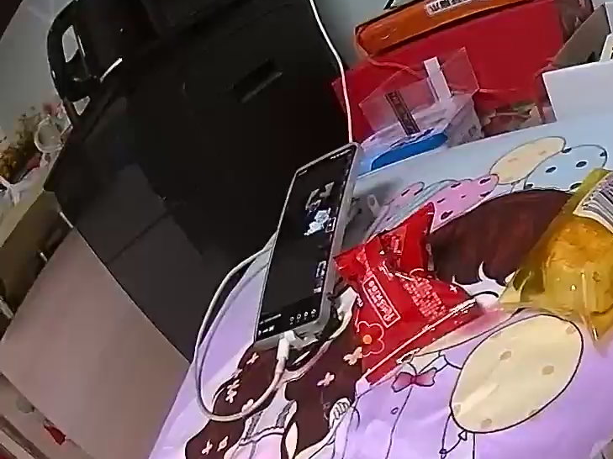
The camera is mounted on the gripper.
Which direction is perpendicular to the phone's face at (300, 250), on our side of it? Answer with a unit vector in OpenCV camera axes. x=-0.67, y=-0.50, z=-0.54
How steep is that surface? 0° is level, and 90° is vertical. 20 degrees
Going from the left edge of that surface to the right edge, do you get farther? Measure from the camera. no
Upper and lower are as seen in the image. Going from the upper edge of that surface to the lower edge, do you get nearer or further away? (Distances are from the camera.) nearer
